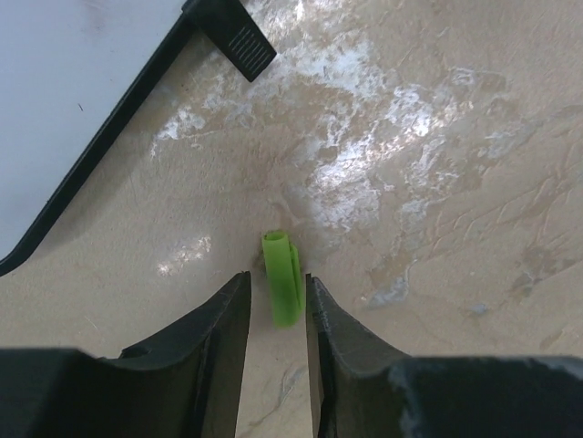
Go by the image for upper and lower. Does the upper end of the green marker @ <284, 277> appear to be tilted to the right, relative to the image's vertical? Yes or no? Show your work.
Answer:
Ends: upper <276, 231>; lower <292, 325>
Result: No.
